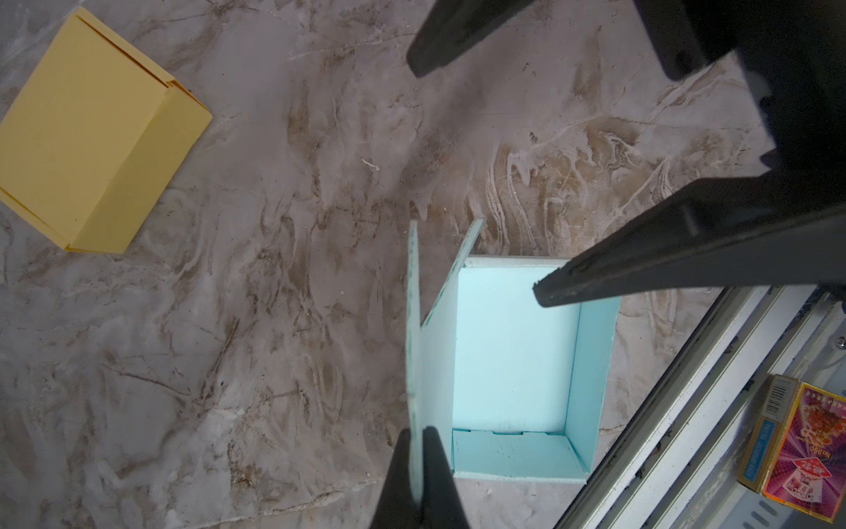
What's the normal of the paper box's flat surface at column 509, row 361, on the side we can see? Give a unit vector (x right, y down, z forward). (-0.06, 0.04, -1.00)
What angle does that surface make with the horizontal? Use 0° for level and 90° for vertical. 5°.
